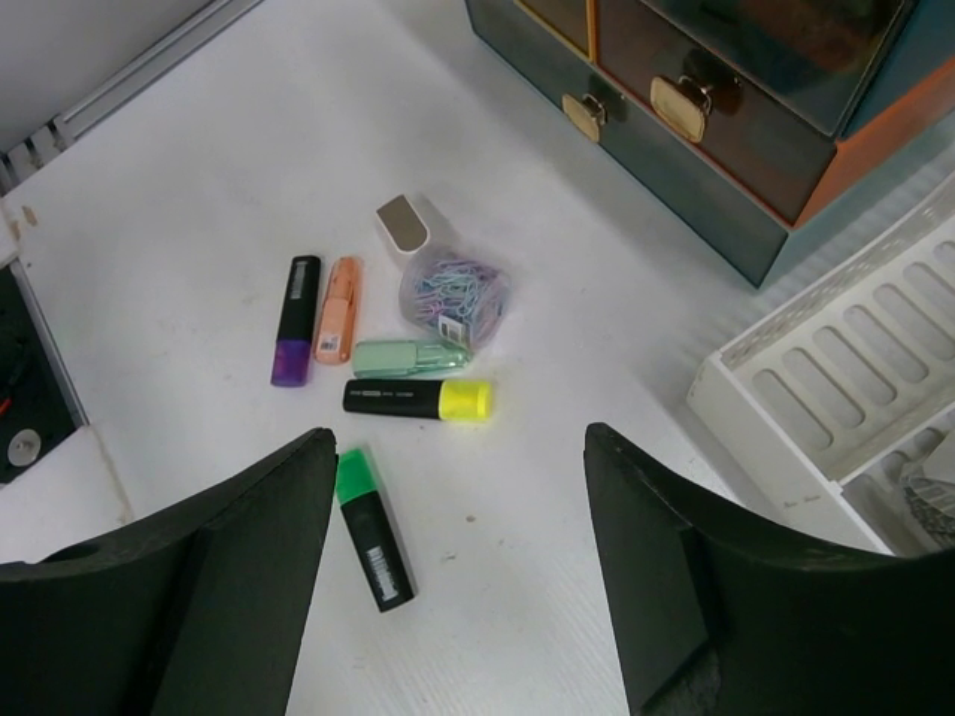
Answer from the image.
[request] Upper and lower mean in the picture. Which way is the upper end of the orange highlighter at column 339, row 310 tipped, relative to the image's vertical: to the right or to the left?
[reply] To the right
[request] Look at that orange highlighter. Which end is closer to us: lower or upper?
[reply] The lower end
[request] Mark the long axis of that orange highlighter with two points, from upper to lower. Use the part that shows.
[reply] column 348, row 256 and column 331, row 364
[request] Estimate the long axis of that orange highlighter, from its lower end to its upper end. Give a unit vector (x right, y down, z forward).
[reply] [0.06, -0.93, 0.35]
